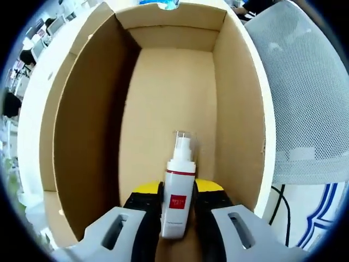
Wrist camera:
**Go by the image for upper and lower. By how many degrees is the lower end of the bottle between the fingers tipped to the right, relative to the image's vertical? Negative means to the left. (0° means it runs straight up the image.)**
-7

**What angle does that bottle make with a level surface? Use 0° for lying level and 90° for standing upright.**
11 degrees

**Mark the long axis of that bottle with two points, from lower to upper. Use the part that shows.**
(172, 239) and (185, 131)

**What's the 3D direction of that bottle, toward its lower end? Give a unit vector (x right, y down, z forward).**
[-0.12, 0.94, -0.31]

